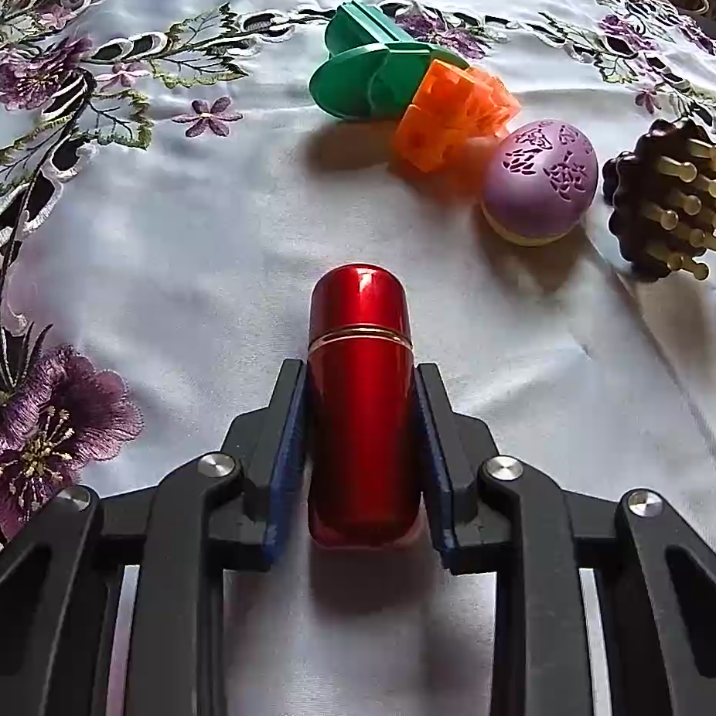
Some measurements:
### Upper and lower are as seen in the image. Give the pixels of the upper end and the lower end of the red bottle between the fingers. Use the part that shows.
(355, 264) and (365, 547)

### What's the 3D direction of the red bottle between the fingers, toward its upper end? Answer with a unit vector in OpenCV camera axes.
(-0.03, -0.91, 0.42)

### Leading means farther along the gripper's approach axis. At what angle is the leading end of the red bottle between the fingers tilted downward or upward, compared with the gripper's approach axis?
37 deg up.

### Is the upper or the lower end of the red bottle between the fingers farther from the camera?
Upper.

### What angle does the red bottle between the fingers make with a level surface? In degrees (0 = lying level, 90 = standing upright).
0 deg.

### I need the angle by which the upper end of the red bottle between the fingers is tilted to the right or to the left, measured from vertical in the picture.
2 deg left.

